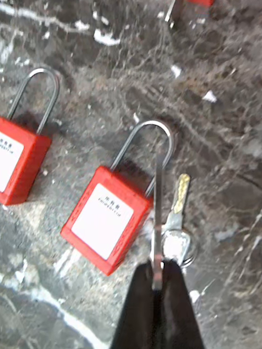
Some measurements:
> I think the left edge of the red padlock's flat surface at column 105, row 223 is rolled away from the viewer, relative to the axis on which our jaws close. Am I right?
Yep
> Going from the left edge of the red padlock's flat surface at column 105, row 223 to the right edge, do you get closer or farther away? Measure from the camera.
Closer
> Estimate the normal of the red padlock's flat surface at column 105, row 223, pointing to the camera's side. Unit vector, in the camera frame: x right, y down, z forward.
[-0.27, 0.01, -0.96]
